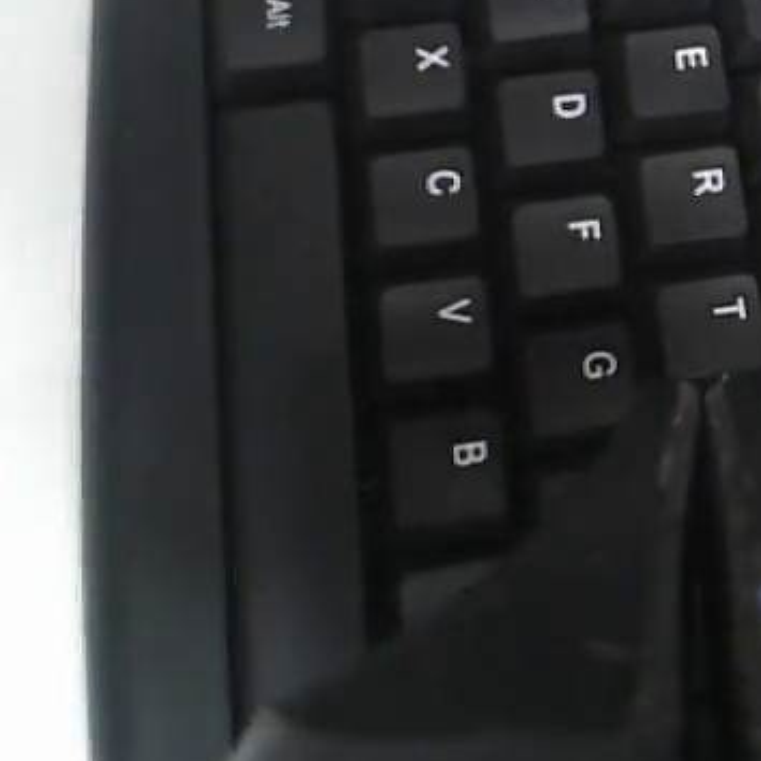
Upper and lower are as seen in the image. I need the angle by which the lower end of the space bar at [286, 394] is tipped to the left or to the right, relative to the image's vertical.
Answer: 3° right
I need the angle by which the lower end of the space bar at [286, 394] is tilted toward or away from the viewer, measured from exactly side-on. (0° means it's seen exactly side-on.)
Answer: 6° toward
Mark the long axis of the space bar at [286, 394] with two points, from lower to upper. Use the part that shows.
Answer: [304, 705] and [268, 106]
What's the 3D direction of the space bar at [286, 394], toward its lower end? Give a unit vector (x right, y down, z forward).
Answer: [0.10, 0.99, -0.11]
